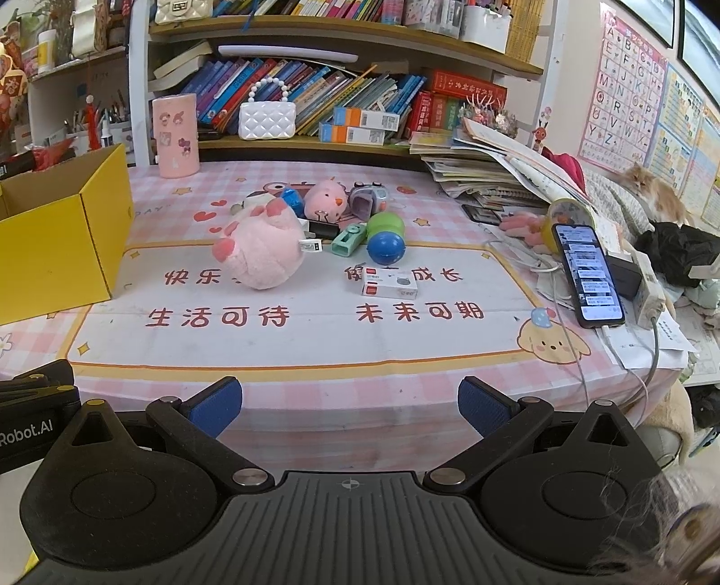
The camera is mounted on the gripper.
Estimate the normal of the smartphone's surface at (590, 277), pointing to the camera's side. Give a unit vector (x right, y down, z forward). x=-0.13, y=-0.51, z=-0.85
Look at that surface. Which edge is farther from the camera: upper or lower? the upper edge
